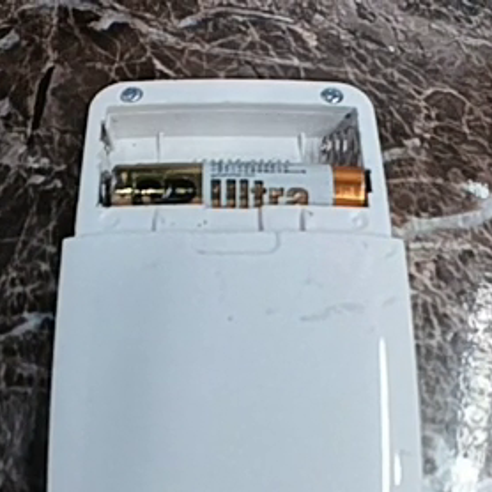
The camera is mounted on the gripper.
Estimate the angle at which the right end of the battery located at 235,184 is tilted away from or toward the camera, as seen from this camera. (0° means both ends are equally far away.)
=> 3° toward
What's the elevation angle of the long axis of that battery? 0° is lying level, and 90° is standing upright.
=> 5°
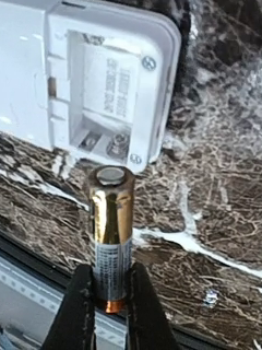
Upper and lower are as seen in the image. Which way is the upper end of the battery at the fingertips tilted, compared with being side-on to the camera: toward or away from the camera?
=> toward
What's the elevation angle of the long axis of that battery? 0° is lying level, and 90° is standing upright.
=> 19°
